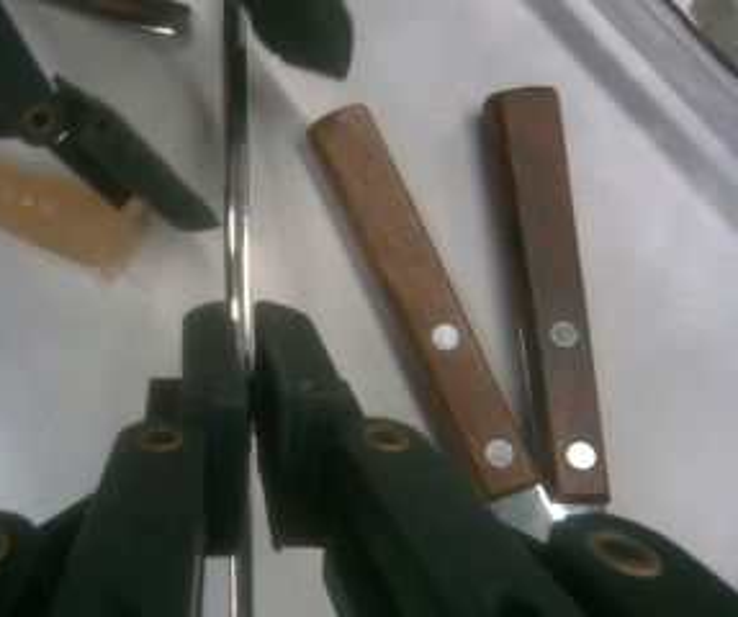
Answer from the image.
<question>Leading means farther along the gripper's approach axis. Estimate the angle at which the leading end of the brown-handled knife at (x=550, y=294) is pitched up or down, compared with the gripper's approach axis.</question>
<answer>up by 64 degrees</answer>
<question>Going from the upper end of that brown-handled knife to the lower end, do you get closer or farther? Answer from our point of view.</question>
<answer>closer</answer>
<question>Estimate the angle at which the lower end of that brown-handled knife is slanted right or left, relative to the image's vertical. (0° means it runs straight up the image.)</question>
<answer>right by 8 degrees</answer>
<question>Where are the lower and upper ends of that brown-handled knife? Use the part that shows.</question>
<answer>(x=578, y=508) and (x=521, y=88)</answer>
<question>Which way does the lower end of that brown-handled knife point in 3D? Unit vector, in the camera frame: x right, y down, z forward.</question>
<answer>(0.08, 0.99, -0.14)</answer>
